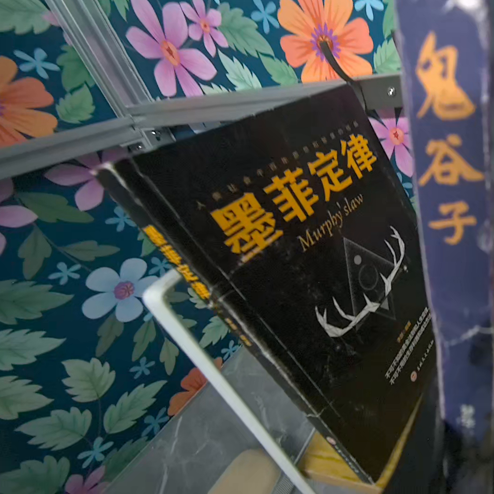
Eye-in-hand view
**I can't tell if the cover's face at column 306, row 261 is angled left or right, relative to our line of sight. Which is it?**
Right.

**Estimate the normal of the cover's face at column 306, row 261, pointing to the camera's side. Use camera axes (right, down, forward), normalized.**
x=0.38, y=-0.11, z=-0.92

